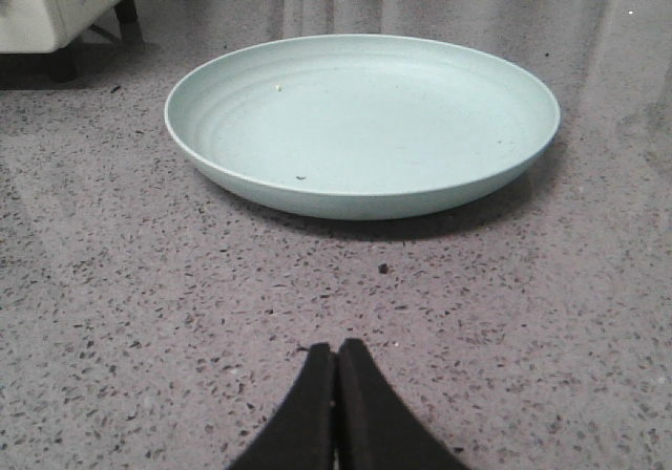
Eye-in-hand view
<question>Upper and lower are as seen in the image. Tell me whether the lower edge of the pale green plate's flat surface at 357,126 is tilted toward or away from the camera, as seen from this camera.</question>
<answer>toward</answer>
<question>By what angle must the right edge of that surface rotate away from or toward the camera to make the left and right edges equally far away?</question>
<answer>turn it toward the camera by 2 degrees</answer>
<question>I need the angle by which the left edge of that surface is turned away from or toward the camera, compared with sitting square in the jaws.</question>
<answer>toward by 1 degree</answer>
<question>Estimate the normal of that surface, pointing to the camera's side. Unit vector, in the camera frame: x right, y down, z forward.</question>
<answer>[-0.01, -0.77, -0.64]</answer>
